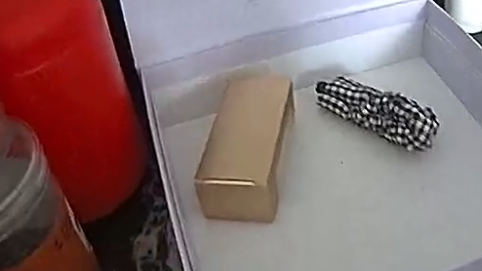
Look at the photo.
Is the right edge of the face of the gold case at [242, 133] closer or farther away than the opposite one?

Closer.

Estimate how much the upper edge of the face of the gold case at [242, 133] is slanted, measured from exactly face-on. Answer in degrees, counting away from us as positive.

47

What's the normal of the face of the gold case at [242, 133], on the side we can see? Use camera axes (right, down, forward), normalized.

x=-0.13, y=-0.73, z=-0.67

